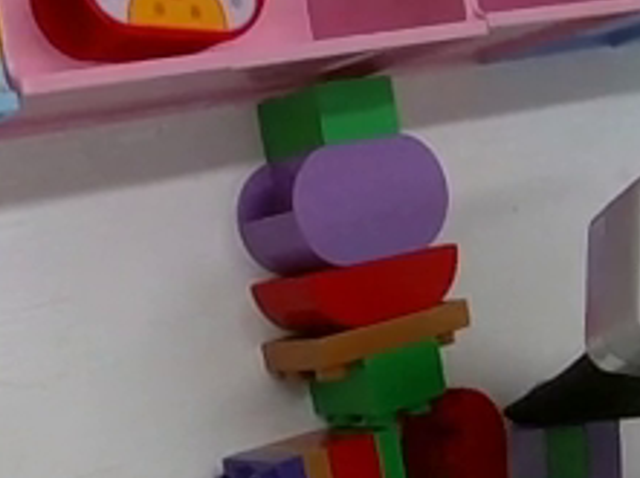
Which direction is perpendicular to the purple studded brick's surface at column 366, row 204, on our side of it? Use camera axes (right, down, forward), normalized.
x=0.60, y=-0.12, z=-0.79
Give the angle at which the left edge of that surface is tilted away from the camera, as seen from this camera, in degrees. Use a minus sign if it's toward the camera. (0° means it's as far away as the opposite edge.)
-39
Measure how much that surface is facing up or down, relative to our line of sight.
Up by 10 deg.
